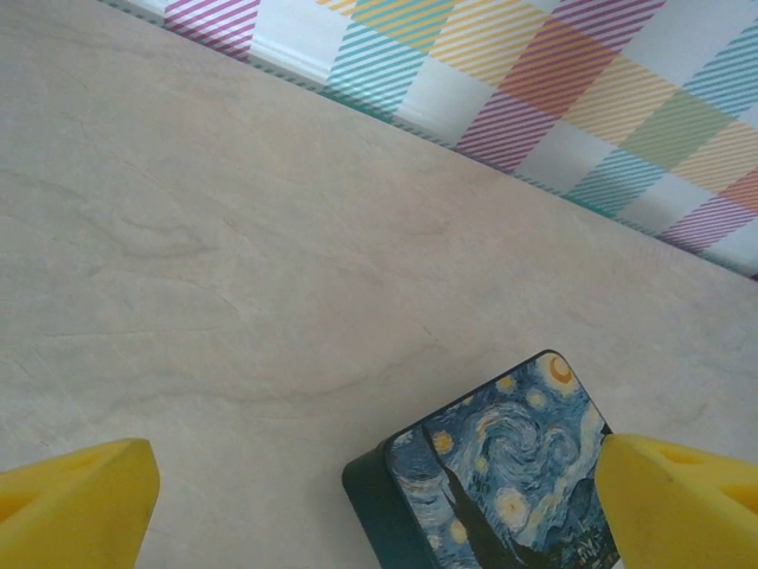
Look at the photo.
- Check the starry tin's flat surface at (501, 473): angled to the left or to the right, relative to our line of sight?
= right
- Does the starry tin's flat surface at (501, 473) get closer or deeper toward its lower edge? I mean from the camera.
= closer
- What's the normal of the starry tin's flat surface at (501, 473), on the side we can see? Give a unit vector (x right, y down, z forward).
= (0.41, -0.49, -0.77)
